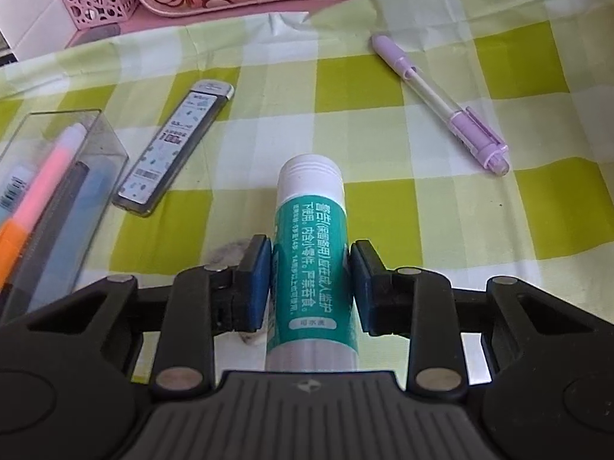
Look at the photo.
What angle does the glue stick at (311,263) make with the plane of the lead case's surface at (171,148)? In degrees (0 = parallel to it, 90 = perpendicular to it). 12°
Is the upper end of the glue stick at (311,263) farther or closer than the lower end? farther
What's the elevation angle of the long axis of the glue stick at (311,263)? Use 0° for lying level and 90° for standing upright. 11°
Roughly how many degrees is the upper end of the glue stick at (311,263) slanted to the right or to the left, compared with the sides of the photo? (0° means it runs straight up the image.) right by 1°
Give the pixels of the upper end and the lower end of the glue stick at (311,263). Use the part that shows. (313,154) and (308,372)
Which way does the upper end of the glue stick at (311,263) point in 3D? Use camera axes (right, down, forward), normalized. [0.02, -0.76, 0.65]
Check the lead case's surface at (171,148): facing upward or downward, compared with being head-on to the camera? up
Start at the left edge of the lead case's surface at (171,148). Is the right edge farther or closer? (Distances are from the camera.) closer
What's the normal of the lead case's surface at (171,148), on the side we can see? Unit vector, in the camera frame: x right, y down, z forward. [-0.14, -0.48, -0.86]
